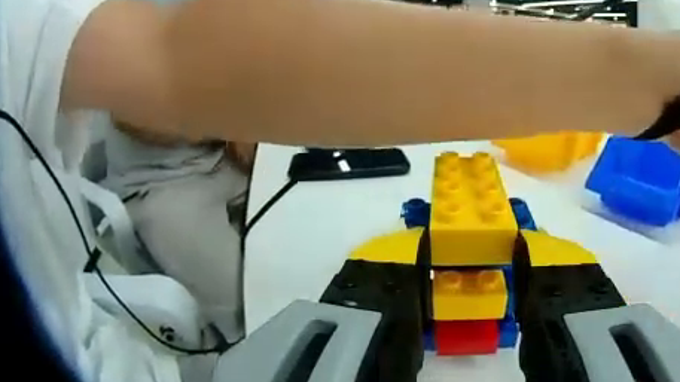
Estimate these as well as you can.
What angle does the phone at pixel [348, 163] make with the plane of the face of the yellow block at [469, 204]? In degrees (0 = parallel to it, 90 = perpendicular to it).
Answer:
4°
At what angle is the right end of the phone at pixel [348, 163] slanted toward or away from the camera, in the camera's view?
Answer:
toward by 1°
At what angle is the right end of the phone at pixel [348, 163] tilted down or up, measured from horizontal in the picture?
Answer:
up by 2°
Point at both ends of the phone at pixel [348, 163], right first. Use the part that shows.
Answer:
[409, 160] and [288, 164]
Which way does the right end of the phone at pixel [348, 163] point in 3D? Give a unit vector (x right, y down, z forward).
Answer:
(1.00, -0.06, -0.05)
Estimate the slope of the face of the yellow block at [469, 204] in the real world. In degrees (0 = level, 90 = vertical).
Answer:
7°
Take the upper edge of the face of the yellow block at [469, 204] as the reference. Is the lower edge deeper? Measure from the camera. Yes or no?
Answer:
no
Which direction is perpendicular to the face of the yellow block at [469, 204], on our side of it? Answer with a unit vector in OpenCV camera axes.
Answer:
(-0.15, -0.82, -0.55)
